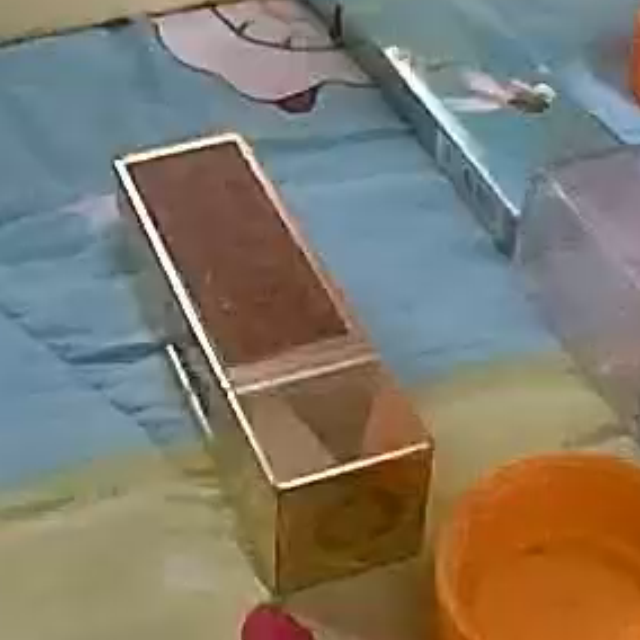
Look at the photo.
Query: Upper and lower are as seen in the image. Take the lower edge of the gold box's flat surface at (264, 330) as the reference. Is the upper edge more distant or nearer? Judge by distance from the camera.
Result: more distant
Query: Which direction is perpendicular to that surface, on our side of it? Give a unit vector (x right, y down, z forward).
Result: (0.02, -0.73, -0.68)
